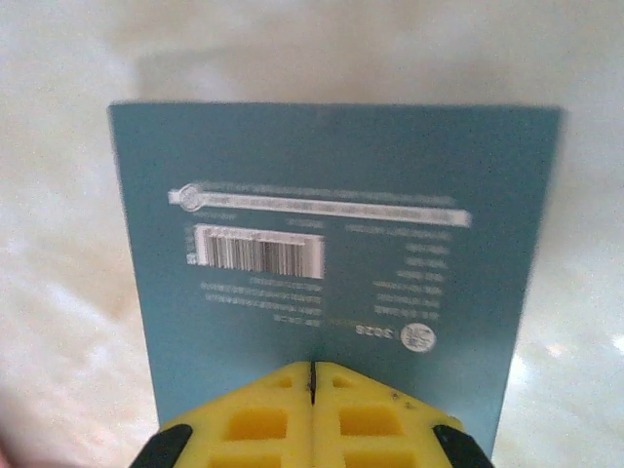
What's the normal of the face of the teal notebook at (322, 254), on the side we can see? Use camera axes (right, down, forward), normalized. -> [-0.23, 0.29, -0.93]
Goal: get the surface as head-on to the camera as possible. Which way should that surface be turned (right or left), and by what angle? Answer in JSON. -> {"turn": "right", "degrees": 13}
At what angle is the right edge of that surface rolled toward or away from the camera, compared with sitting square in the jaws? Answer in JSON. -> {"direction": "toward", "degrees": 13}
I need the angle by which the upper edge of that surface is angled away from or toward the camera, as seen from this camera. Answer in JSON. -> {"direction": "toward", "degrees": 21}
